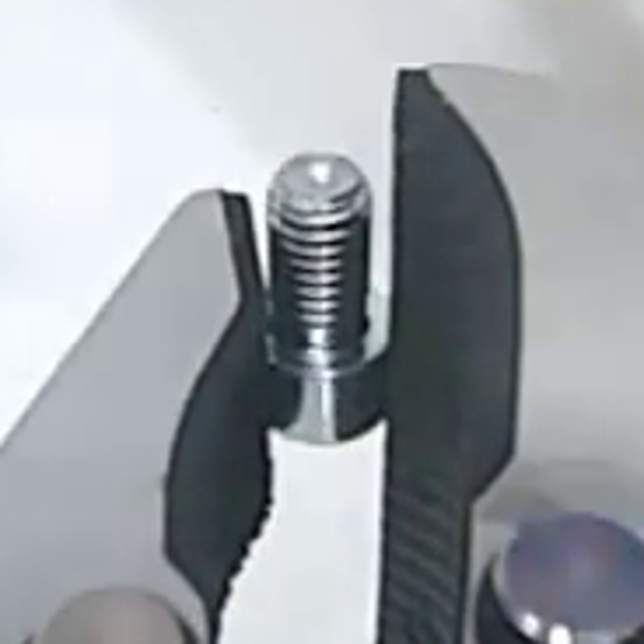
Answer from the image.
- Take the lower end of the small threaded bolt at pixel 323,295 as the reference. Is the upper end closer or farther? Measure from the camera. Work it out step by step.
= Ends: upper 313,152; lower 332,442
Axis, lower to upper (right, down, forward): [-0.07, -0.97, -0.24]
Result: Closer.
